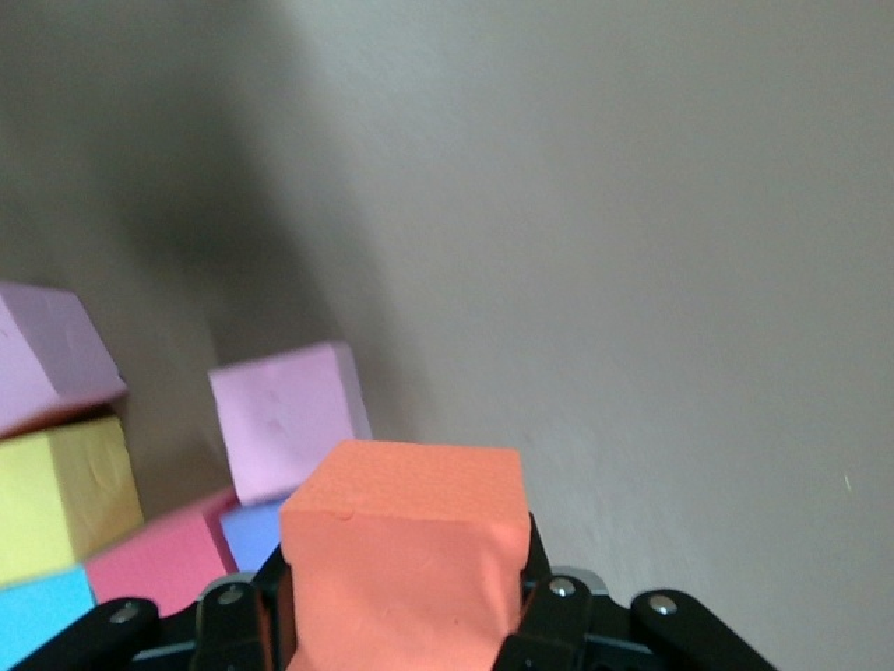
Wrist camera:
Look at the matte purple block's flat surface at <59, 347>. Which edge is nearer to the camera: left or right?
left

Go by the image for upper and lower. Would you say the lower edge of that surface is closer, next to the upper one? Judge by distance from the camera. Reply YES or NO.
YES

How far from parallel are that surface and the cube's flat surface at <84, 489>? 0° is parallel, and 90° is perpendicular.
15 degrees

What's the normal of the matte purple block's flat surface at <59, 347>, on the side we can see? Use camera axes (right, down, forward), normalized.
x=0.87, y=-0.50, z=0.01

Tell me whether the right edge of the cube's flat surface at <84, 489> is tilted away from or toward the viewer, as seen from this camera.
away

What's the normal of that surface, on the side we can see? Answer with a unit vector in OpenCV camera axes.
x=0.97, y=-0.25, z=0.00

